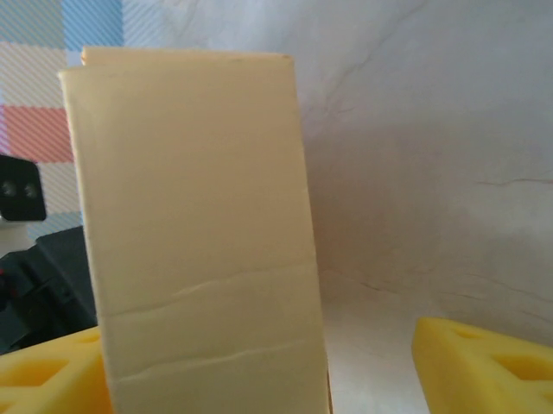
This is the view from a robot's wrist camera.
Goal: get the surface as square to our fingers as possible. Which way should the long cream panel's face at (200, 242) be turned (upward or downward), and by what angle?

Turn it downward by 22°.

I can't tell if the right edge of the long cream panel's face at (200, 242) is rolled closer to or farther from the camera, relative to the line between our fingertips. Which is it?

Farther from the camera.

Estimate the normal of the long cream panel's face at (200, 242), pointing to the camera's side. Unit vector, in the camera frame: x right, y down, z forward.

(0.20, 0.07, -0.98)

